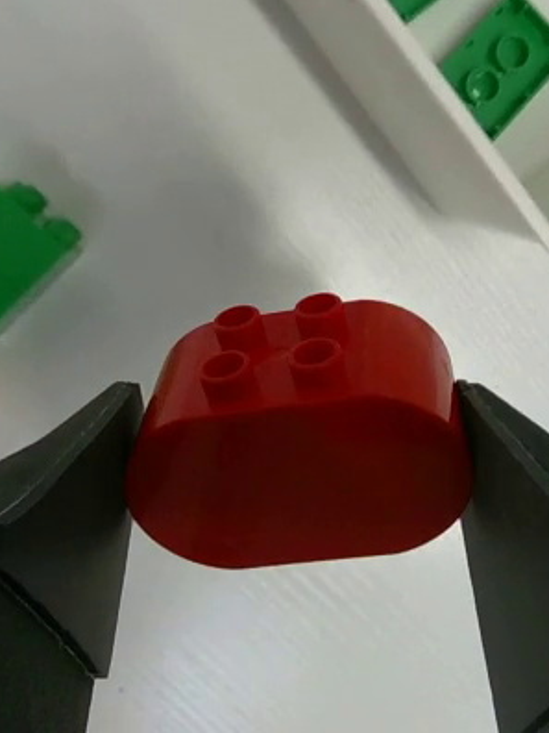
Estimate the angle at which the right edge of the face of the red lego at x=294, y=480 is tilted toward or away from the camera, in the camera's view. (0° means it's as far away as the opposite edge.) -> toward the camera by 4 degrees
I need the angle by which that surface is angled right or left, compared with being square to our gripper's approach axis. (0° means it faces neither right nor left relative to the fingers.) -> left by 3 degrees
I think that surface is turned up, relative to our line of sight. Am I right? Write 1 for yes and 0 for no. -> 0
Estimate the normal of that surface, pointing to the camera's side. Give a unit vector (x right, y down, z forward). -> (-0.07, 0.58, -0.81)
